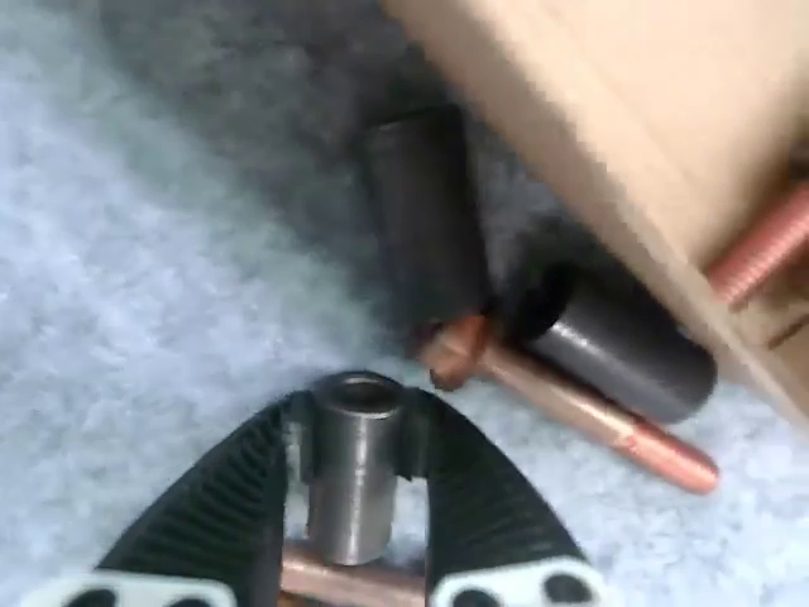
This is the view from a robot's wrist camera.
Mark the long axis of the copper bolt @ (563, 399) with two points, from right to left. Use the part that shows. (717, 483) and (434, 327)
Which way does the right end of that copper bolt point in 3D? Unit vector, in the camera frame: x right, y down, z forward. (0.86, 0.48, 0.17)
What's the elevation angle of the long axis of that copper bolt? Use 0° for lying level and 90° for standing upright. 3°
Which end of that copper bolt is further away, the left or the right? the right end
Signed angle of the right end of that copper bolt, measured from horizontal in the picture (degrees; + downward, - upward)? 29
